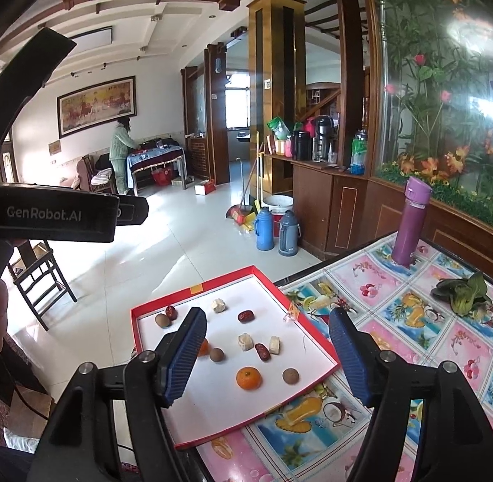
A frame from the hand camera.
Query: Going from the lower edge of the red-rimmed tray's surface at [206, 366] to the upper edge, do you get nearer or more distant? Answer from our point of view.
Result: More distant
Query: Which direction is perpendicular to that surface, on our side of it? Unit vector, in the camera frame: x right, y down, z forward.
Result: x=-0.04, y=-0.86, z=-0.51
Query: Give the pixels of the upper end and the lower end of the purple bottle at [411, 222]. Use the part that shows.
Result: [421, 179] and [399, 264]
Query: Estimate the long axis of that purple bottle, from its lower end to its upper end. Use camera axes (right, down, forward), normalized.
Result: x=-0.08, y=-0.86, z=-0.51
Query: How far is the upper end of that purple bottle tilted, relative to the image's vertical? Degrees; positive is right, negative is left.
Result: 14
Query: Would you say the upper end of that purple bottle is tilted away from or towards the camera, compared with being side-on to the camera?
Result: Towards
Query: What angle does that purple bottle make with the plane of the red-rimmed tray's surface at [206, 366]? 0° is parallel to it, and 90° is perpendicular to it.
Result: 87 degrees
